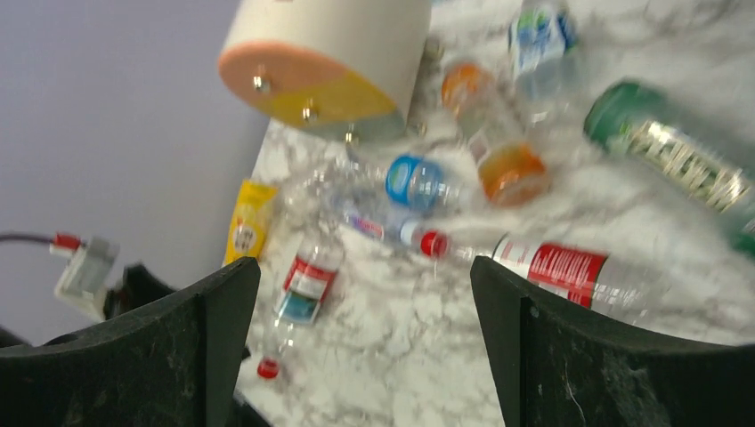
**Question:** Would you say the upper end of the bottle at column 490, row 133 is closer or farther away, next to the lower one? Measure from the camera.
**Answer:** Farther away.

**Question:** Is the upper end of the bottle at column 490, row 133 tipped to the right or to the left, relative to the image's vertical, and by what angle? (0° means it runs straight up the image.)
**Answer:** Left by 26 degrees.

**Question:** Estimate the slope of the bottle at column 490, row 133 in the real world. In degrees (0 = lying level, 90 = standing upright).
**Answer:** 0 degrees.

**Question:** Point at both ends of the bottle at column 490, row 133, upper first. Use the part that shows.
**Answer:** column 455, row 62 and column 524, row 202

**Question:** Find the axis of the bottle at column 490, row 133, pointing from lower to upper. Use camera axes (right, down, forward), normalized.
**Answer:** x=-0.21, y=-0.83, z=0.51

